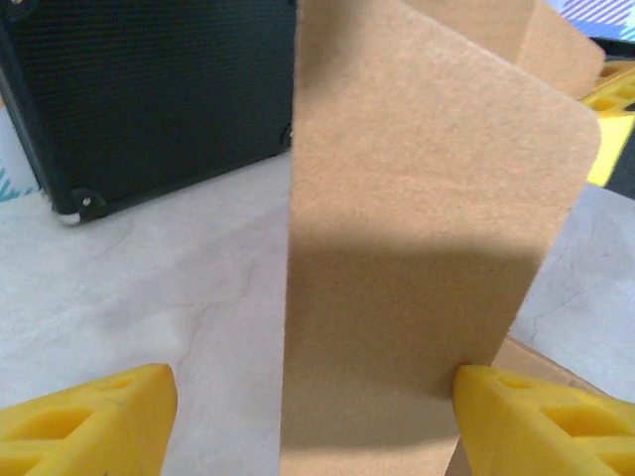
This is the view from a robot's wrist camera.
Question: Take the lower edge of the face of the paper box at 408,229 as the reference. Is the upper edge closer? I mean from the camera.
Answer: yep

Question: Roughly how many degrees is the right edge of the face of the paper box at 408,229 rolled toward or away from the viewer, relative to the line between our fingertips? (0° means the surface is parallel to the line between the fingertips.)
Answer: away by 5°

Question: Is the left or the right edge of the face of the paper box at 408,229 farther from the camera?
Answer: right

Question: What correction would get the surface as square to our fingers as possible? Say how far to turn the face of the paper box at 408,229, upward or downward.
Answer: turn it up by 7°

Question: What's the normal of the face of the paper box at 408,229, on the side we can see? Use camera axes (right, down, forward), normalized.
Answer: (0.10, 0.53, -0.84)

